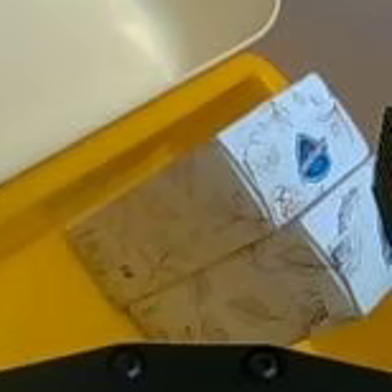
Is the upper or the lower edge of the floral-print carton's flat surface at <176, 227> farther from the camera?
lower
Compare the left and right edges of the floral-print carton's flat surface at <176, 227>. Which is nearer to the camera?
right
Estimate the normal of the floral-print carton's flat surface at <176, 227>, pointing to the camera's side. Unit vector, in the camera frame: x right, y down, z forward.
x=-0.58, y=0.47, z=-0.67
